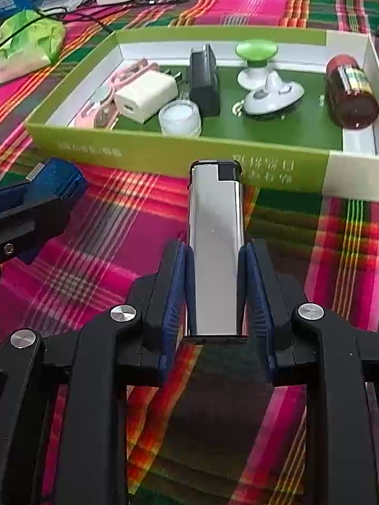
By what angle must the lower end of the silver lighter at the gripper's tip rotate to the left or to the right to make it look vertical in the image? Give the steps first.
Ends: lower [214, 341]; upper [215, 160]
Result: 0 degrees
